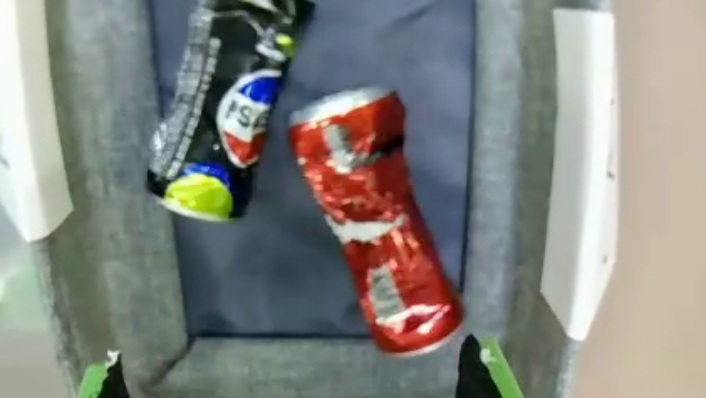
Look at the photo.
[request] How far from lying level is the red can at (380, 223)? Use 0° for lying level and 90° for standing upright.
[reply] 2°
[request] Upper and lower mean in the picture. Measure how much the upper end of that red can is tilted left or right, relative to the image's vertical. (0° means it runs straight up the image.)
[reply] Left by 21°
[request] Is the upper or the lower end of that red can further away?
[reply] Lower
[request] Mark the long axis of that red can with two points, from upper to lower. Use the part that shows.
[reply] (330, 95) and (427, 352)
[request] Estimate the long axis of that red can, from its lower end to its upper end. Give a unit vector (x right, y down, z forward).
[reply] [-0.35, -0.89, -0.28]
